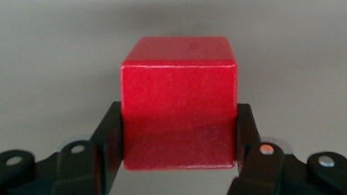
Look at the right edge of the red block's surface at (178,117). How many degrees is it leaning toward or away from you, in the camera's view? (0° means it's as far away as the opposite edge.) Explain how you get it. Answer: Normal (right, down, forward): (-0.07, 0.40, -0.91)
Result: 4 degrees toward.
